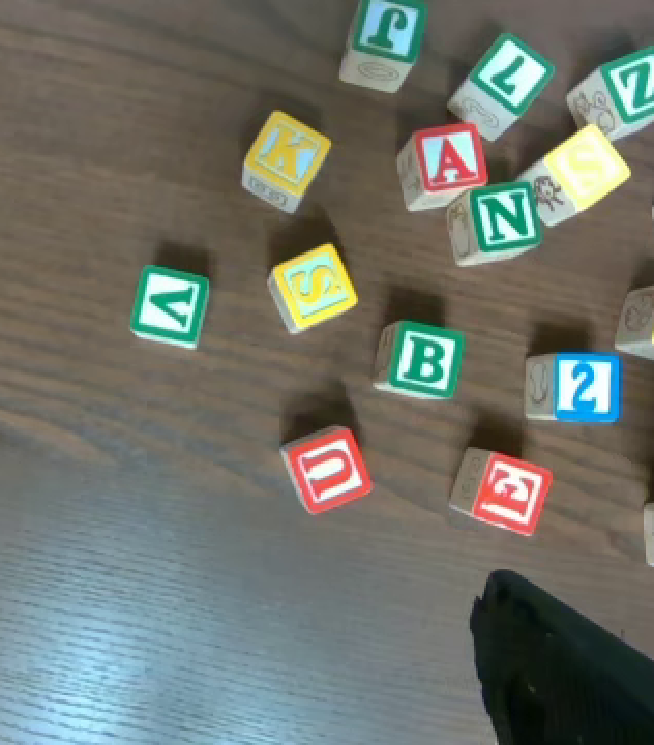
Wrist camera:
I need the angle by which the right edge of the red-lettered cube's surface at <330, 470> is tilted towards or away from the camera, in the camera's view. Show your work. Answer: Normal (right, down, forward): [0.17, -0.03, -0.99]
Result: 10° away
